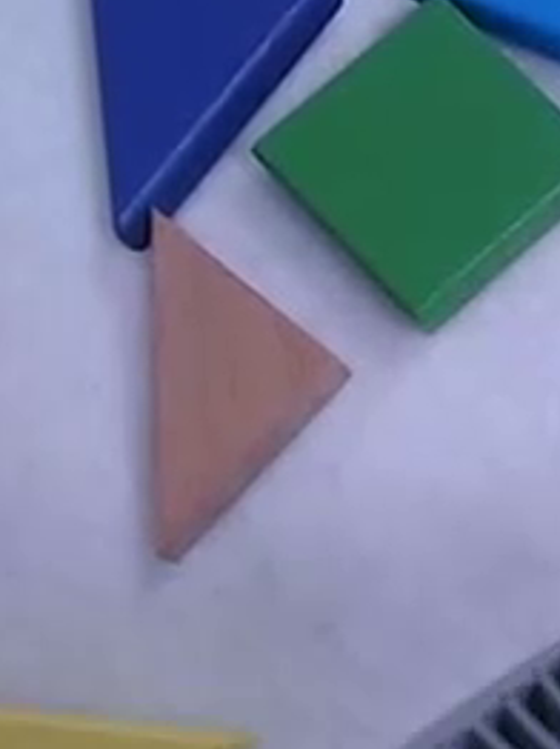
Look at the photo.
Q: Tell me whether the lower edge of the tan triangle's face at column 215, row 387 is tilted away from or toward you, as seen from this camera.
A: Toward me
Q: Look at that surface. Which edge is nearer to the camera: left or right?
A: The right edge
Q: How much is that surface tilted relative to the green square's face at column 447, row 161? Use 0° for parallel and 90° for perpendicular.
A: 0°
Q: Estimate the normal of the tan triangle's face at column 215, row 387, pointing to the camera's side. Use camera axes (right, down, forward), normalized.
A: x=-0.34, y=-0.26, z=-0.90
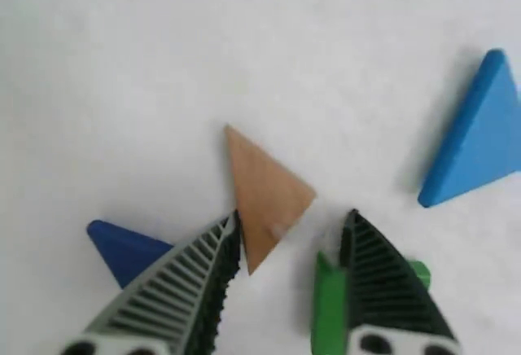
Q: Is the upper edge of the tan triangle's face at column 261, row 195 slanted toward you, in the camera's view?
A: Yes
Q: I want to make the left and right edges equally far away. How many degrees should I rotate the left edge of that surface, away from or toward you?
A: Turn it 5° toward me
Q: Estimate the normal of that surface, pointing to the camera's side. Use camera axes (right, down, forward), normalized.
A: x=-0.09, y=0.31, z=-0.95
